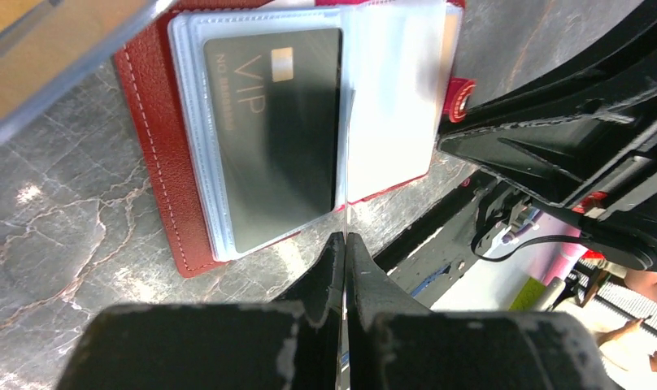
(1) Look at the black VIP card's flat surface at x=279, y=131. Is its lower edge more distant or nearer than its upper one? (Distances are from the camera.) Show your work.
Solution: Normal (right, down, forward): (0.58, 0.46, -0.67)
Result: More distant.
